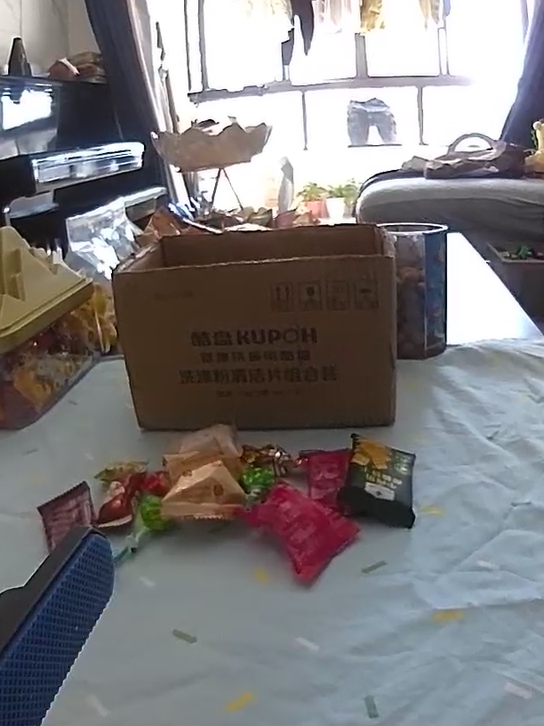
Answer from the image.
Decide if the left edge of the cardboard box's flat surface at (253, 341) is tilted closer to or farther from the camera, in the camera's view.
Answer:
Farther
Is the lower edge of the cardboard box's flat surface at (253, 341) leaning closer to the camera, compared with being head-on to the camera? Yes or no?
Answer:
No
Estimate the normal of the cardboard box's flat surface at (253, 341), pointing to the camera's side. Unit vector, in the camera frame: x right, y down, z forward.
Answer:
[-0.13, 0.43, -0.89]
